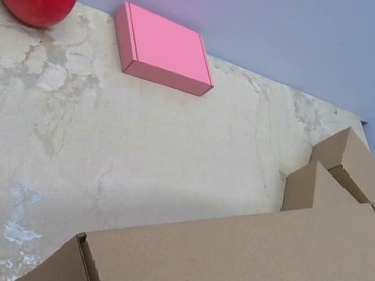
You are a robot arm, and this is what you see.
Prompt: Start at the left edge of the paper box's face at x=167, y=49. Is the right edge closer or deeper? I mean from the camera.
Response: Deeper.

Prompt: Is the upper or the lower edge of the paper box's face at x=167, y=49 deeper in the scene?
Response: The upper edge.

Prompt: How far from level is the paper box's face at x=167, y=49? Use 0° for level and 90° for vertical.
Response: 1 degree.

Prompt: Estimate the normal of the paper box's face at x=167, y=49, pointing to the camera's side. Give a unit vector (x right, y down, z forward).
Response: (0.67, -0.44, -0.60)

